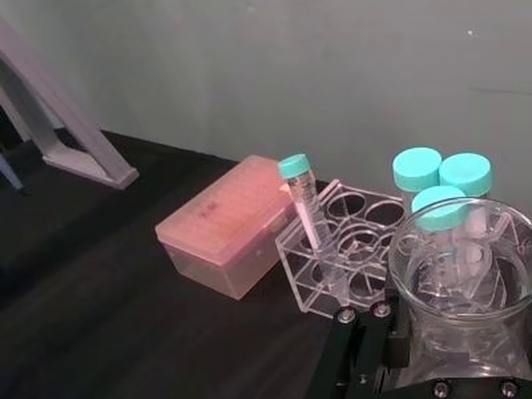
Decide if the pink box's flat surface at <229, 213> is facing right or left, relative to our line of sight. left
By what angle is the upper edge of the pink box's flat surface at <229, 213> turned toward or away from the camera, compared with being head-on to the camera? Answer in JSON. {"direction": "away", "degrees": 54}
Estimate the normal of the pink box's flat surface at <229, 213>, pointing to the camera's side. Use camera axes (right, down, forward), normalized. [-0.29, -0.78, -0.55]
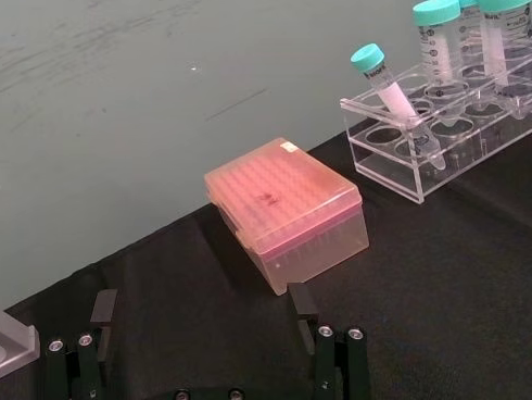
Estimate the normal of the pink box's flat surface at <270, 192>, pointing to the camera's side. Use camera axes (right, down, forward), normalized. [-0.27, -0.77, -0.57]
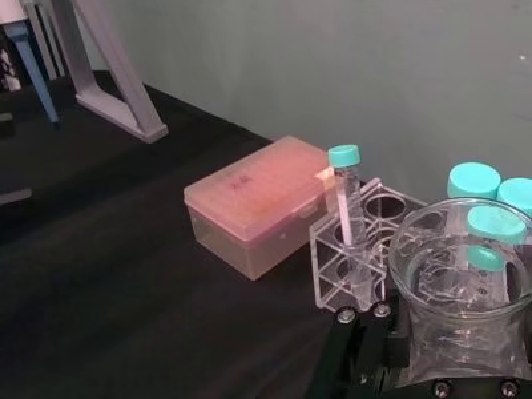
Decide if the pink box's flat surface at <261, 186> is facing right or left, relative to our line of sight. left
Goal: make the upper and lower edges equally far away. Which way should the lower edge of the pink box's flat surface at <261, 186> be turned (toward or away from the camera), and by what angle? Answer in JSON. {"turn": "away", "degrees": 56}
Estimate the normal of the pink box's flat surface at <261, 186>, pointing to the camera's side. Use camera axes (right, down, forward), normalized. [-0.13, -0.81, -0.58]
